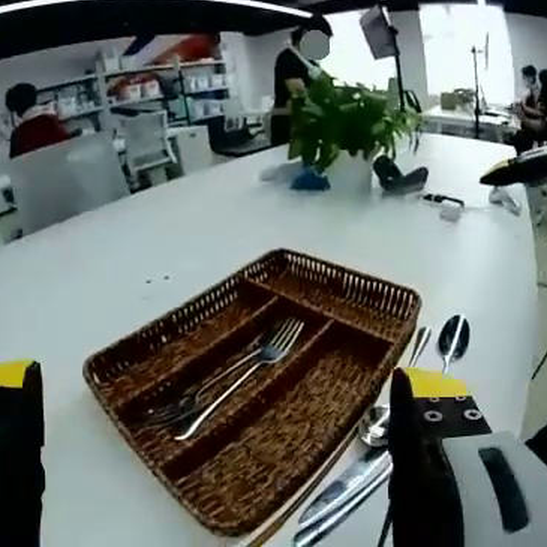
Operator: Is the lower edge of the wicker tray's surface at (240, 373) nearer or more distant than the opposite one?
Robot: Nearer.
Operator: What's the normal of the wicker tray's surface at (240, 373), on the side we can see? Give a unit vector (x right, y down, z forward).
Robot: (-0.05, -0.79, -0.61)
